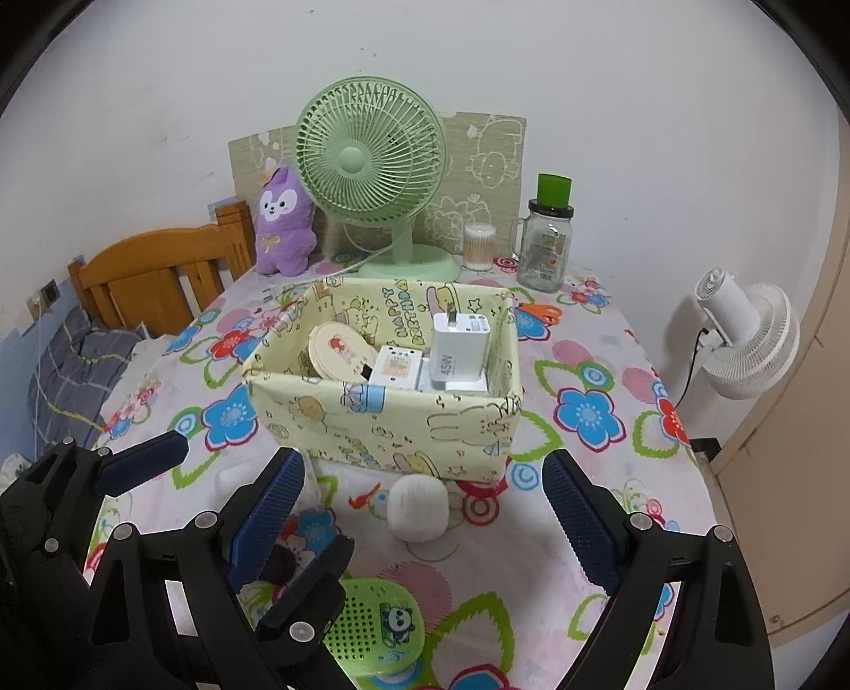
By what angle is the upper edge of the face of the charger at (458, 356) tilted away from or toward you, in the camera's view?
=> 40° toward me.
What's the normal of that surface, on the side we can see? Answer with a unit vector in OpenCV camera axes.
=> [0.02, 0.61, -0.79]
